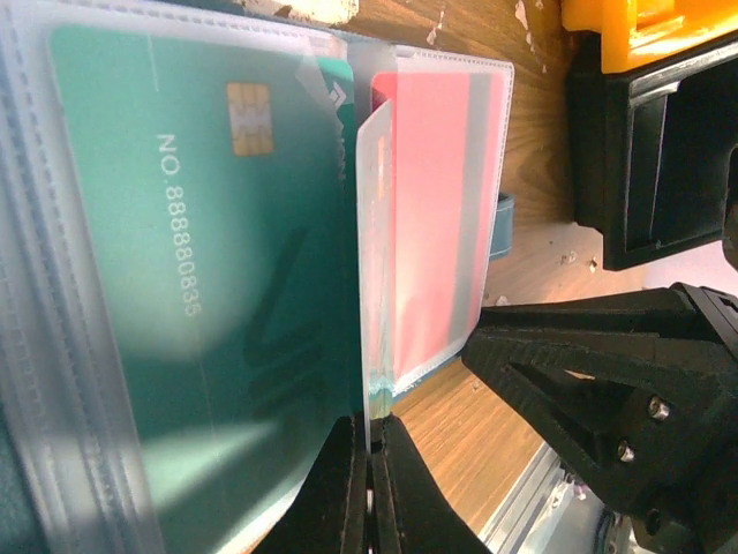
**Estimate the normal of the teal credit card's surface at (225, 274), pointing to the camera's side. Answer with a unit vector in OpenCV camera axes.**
x=0.76, y=0.23, z=-0.61

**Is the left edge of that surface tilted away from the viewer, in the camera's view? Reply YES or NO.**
NO

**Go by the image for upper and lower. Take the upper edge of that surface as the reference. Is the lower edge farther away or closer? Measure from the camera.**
Farther away

